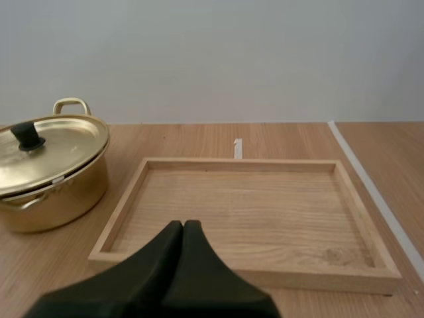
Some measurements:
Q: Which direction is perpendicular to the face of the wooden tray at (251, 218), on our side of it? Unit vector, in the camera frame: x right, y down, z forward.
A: x=-0.06, y=-0.82, z=-0.58
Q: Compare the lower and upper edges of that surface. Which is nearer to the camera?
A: the lower edge
